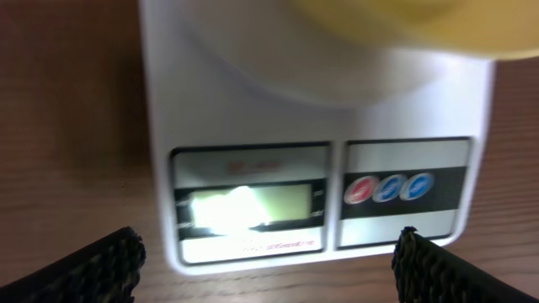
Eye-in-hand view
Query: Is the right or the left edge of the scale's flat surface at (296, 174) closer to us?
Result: Left.
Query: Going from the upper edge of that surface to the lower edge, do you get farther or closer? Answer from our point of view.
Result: Farther.
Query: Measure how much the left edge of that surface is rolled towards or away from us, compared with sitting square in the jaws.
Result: Towards by 10 degrees.
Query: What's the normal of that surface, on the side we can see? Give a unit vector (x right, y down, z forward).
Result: [0.17, 0.25, -0.95]
